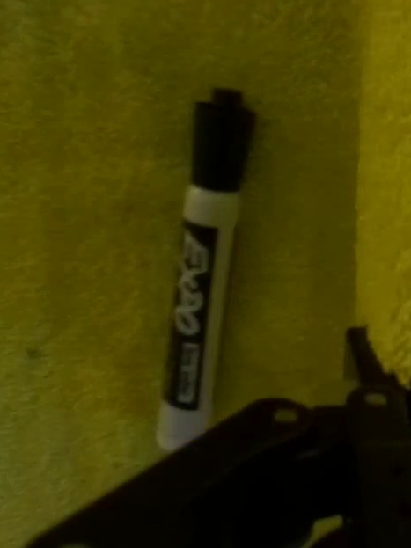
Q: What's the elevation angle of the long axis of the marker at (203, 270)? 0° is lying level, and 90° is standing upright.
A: 7 degrees
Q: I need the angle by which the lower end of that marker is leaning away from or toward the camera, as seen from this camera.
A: 18 degrees away from the camera
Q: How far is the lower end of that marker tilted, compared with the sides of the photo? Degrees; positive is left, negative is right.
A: 8
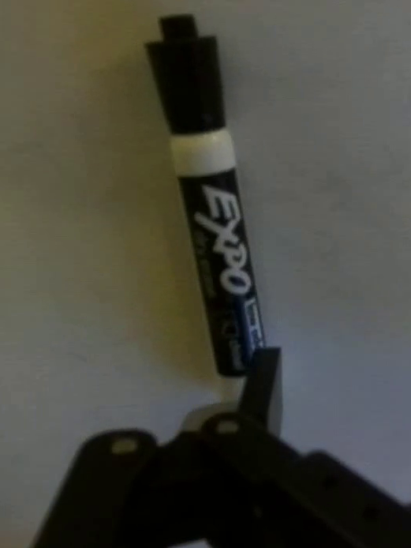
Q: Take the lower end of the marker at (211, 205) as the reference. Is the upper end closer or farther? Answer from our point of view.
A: closer
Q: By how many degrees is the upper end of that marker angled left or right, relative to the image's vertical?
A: 11 degrees left
